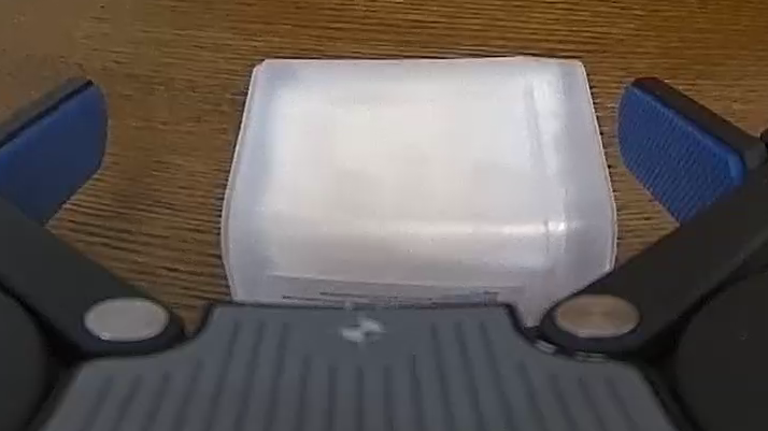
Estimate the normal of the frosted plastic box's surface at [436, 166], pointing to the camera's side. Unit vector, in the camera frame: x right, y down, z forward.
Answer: x=0.00, y=-0.63, z=-0.78
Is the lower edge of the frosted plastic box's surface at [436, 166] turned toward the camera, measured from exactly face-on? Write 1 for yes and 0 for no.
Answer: 1
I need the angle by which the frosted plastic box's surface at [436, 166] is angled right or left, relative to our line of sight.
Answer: 3° right
